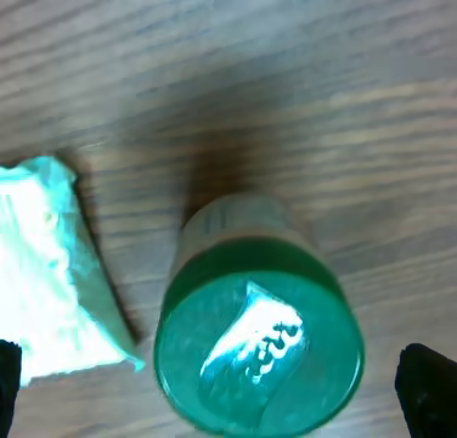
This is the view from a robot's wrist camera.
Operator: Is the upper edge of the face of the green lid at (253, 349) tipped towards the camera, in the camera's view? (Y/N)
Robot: Y
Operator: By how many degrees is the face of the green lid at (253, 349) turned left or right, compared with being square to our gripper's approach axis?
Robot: left by 3 degrees
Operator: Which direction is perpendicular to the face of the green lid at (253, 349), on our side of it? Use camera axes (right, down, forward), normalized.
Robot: x=-0.01, y=0.26, z=-0.97
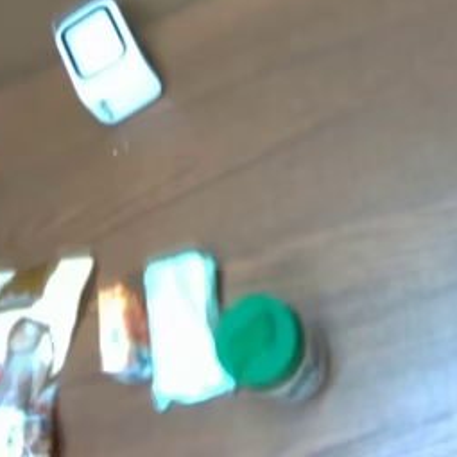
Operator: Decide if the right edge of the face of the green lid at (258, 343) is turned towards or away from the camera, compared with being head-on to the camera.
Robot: towards
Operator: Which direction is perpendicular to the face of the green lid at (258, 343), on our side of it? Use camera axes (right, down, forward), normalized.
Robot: x=-0.40, y=-0.38, z=-0.83
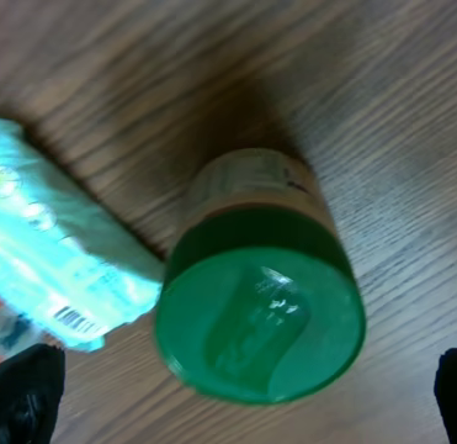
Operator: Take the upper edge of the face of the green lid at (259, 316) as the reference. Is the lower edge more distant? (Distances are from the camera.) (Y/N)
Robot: Y
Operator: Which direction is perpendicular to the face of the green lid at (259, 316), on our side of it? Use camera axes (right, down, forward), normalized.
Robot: x=-0.05, y=0.45, z=-0.89
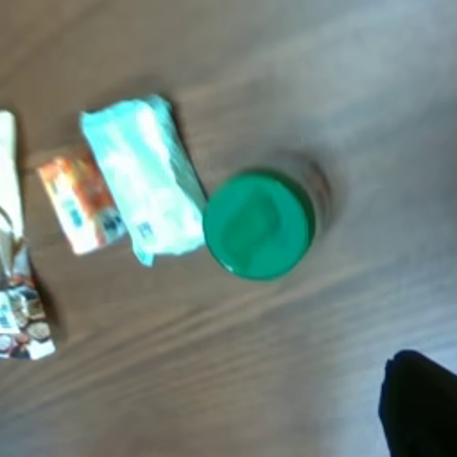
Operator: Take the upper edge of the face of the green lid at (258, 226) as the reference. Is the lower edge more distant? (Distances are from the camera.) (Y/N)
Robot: Y
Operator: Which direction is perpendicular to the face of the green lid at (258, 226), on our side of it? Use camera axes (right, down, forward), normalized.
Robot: x=-0.30, y=0.23, z=-0.93
